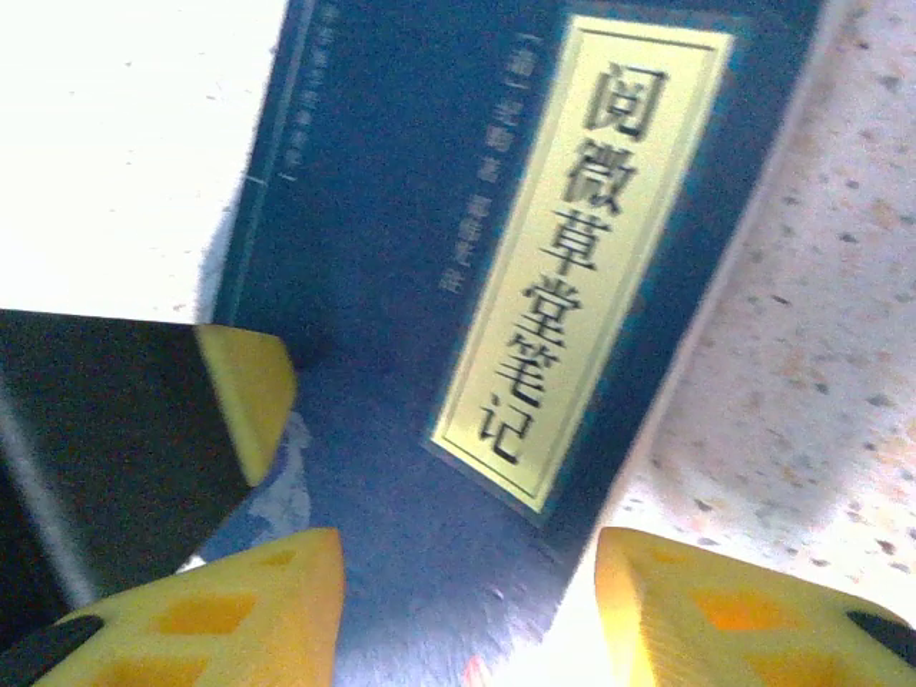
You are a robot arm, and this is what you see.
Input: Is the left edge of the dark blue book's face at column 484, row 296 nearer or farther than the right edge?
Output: Farther
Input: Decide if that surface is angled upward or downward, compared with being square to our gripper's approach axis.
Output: Upward
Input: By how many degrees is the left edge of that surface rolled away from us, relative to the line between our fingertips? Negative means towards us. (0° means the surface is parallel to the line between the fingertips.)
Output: 31
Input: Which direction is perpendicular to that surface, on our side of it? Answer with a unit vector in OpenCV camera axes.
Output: x=-0.52, y=0.07, z=-0.85
